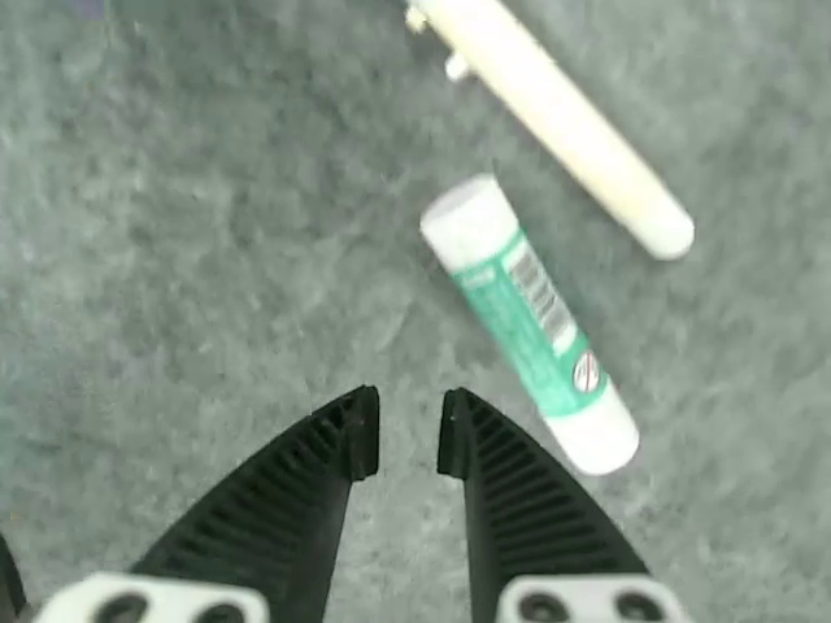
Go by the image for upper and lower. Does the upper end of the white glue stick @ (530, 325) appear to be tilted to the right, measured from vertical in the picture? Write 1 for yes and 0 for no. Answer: 0
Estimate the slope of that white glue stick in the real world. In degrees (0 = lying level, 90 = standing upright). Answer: 2°
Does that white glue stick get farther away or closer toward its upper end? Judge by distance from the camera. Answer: closer
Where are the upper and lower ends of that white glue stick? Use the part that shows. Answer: (452, 190) and (614, 470)
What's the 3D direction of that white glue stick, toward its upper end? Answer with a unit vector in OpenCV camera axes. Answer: (-0.52, -0.80, -0.29)
